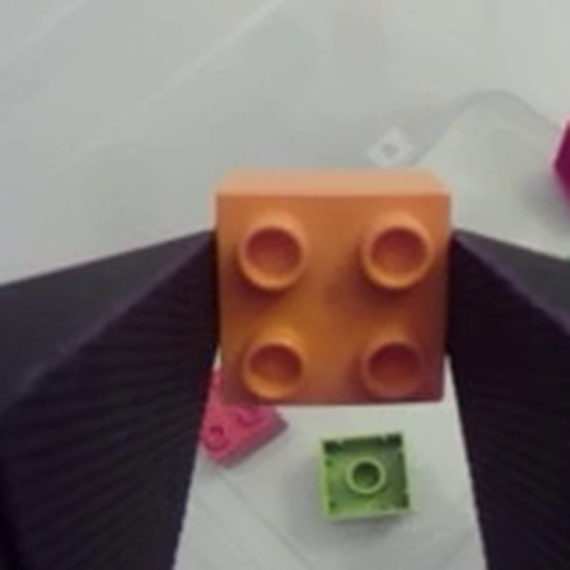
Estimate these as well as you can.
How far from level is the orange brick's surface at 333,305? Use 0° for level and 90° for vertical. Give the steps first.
Normal (right, down, forward): x=-0.03, y=0.24, z=-0.97
Up: x=-0.18, y=-0.34, z=-0.92
Result: 35°

